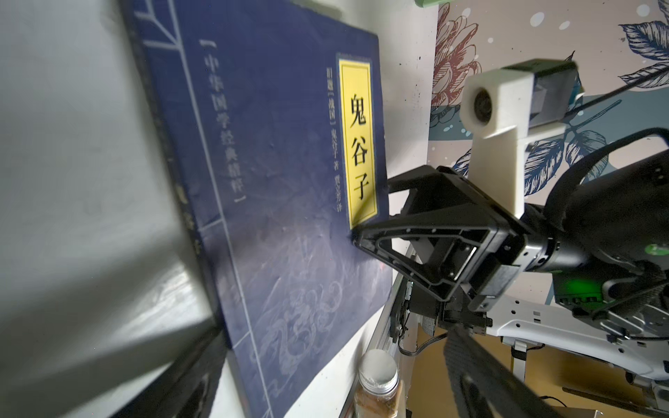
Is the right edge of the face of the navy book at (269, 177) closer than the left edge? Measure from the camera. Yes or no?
No
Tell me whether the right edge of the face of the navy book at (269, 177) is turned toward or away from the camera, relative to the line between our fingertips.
Away from the camera
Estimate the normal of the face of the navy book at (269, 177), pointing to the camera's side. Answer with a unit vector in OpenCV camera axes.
[0.80, 0.17, -0.58]
